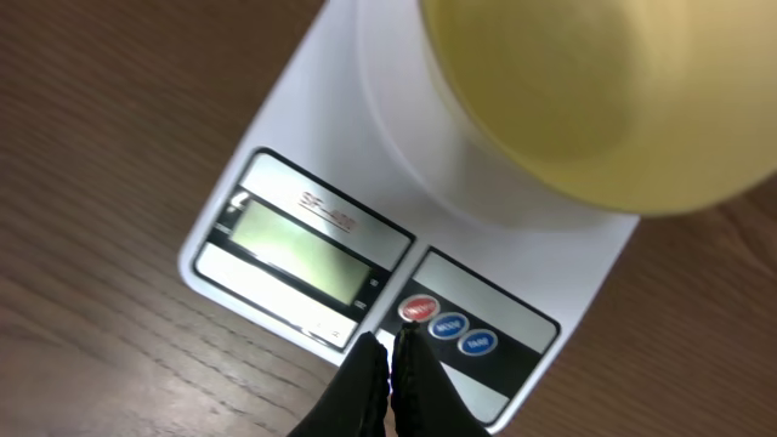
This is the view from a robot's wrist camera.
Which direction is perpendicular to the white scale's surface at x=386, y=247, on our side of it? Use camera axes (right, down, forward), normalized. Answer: x=0.08, y=0.15, z=-0.99
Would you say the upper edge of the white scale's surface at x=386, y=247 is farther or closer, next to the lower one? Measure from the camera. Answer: closer
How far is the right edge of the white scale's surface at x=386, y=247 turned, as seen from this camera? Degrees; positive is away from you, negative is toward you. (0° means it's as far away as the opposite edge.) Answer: 4
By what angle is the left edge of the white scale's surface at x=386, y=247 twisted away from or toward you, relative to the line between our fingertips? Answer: 5 degrees toward
